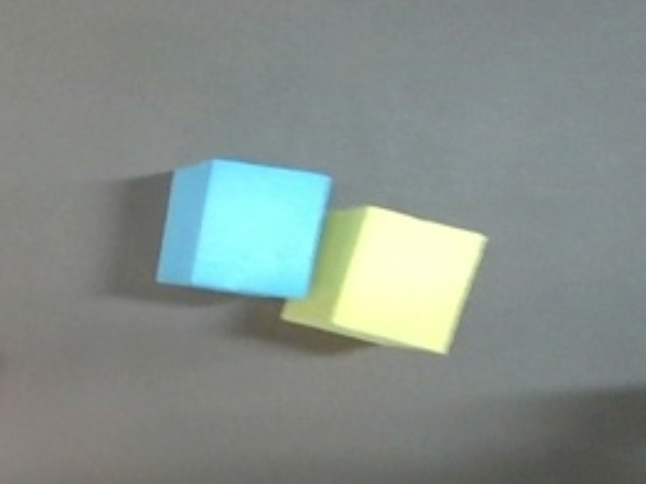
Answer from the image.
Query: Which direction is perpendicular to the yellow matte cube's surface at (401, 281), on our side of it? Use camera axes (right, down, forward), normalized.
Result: (0.42, 0.00, -0.91)
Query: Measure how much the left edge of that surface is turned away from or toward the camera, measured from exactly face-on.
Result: 29° toward
